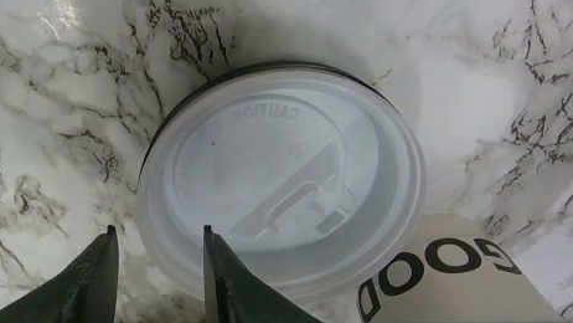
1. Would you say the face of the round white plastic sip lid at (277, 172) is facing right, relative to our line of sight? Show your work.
Normal (right, down, forward): [0.19, 0.55, -0.81]
Result: yes
